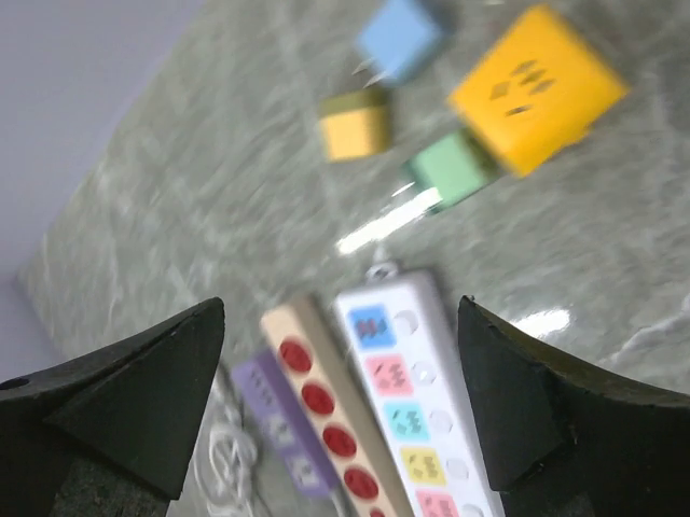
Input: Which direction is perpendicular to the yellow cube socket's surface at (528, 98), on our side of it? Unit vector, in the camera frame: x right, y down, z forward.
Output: [-0.55, 0.31, -0.77]
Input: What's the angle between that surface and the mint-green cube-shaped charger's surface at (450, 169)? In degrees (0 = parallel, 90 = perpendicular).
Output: 6 deg
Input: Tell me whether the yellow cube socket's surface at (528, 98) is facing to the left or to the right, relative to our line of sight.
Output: To the left
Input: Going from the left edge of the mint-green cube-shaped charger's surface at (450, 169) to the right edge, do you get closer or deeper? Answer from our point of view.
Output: Closer
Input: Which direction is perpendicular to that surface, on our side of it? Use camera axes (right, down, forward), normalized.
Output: [-0.48, 0.27, -0.83]
